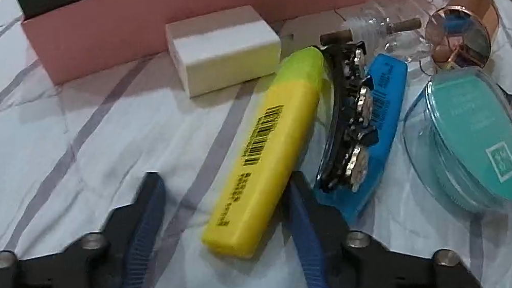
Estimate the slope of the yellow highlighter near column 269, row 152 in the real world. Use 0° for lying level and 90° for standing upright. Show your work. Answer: Ends: lower column 222, row 255; upper column 312, row 46
Axis, upper to lower (right, down, forward): x=-0.38, y=0.82, z=-0.42
Up: x=0.06, y=-0.52, z=-0.85
Result: 5°
